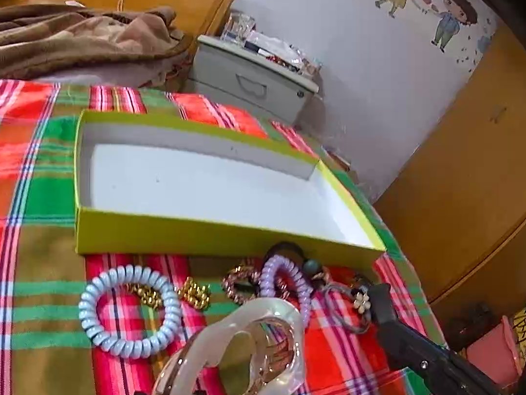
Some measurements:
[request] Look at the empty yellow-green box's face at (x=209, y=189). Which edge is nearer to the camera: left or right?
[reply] Left
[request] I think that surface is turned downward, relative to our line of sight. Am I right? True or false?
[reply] False
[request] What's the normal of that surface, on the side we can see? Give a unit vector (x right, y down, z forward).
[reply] [0.48, -0.75, -0.46]
